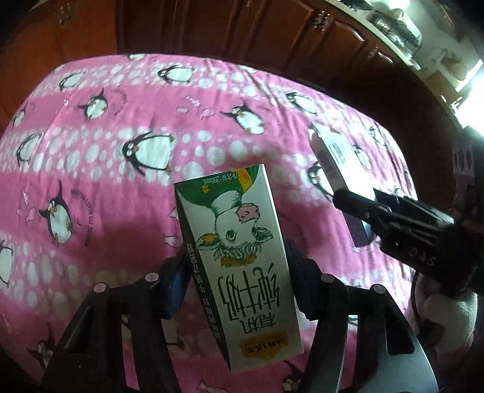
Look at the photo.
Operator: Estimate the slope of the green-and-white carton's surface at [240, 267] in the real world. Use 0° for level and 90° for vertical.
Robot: 16°
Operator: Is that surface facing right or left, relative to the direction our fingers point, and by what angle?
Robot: right by 5°
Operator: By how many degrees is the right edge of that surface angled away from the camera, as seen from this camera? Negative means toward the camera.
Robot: 6
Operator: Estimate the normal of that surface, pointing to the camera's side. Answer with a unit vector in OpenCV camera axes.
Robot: x=0.11, y=-0.15, z=-0.98
